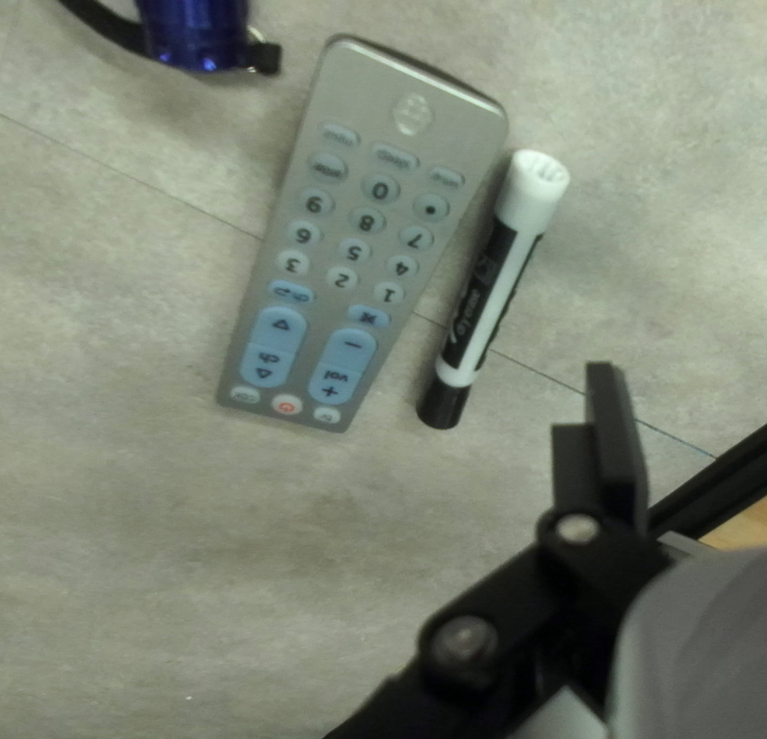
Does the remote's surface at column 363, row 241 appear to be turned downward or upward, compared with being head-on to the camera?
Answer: Downward
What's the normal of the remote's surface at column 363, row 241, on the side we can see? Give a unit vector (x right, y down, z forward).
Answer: [-0.11, 0.75, -0.65]
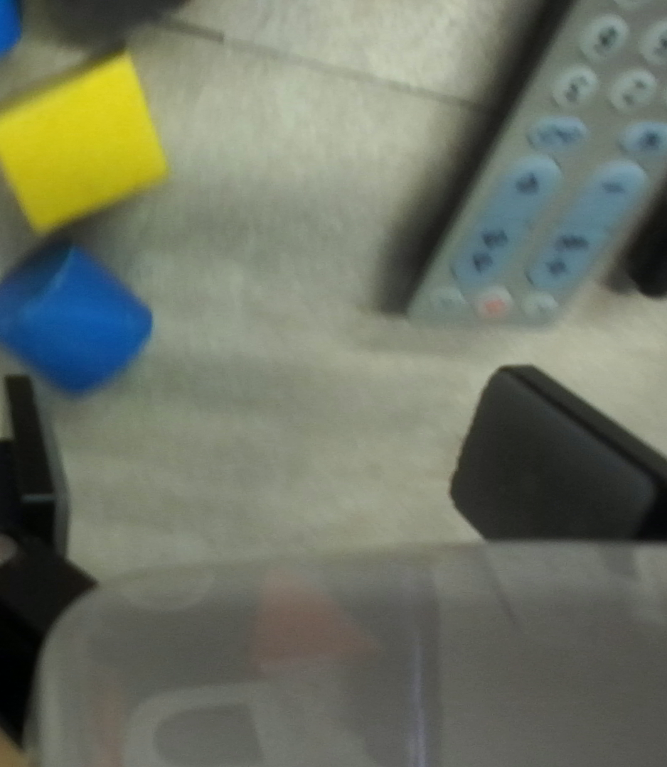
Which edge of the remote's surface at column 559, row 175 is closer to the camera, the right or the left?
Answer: The left edge
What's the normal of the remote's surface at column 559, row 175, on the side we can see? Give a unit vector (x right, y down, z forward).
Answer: [0.21, 0.71, -0.67]
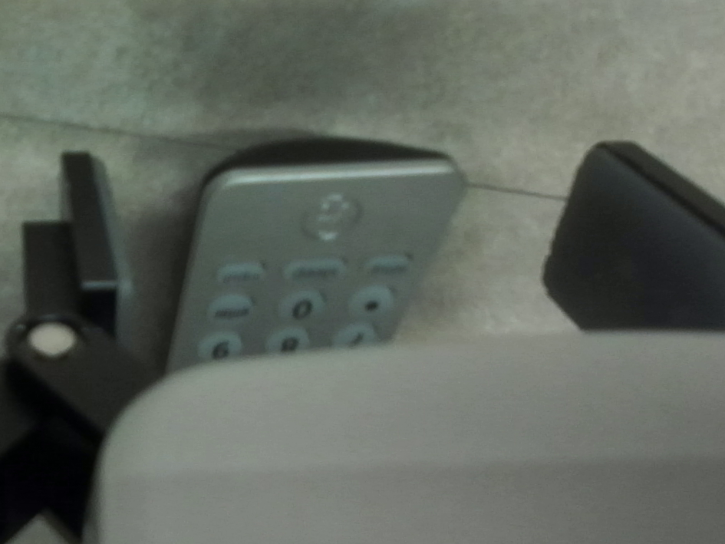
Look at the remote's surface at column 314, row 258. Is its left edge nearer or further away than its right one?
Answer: Nearer
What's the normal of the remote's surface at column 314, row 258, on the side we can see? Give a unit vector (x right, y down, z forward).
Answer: [0.35, 0.70, -0.62]
